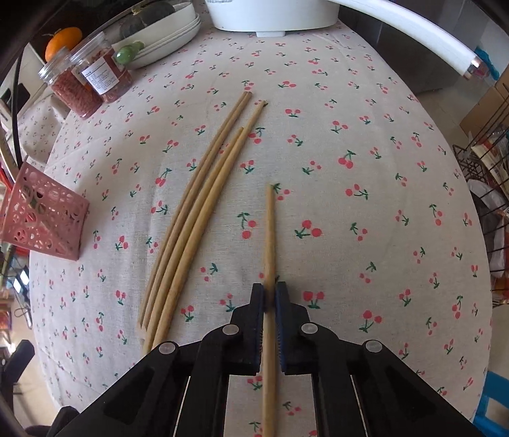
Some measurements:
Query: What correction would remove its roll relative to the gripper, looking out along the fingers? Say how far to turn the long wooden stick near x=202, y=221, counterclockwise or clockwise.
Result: Turn it counterclockwise by 22°.
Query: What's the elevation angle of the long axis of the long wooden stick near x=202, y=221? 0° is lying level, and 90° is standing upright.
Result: 1°.
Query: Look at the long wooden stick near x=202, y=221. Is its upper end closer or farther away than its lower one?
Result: Farther away.
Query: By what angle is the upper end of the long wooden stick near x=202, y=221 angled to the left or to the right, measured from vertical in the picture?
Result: To the right by 23°.
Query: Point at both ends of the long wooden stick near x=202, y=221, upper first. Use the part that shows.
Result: x=265, y=101 and x=158, y=349
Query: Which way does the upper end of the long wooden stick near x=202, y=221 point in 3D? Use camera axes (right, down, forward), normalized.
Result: [0.35, -0.90, 0.26]
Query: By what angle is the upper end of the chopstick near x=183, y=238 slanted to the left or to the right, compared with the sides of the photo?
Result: To the right by 23°.
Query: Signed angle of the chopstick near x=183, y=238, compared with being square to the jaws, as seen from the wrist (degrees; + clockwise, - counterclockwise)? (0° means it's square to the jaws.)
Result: 23
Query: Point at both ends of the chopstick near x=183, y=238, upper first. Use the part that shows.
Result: x=241, y=127 and x=144, y=356
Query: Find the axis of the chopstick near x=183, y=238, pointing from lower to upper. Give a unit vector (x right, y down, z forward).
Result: [0.36, -0.89, 0.28]
